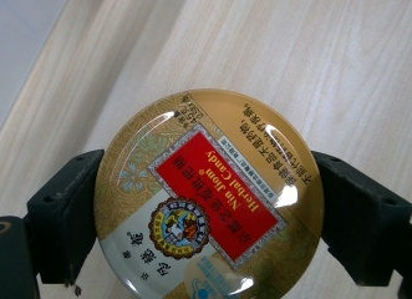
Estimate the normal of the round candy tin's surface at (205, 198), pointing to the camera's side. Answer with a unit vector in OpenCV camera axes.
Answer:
(0.08, -0.05, -1.00)
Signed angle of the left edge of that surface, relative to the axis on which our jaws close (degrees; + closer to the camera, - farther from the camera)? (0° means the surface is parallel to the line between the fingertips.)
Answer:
-1
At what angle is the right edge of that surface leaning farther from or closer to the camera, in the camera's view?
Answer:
5° farther.
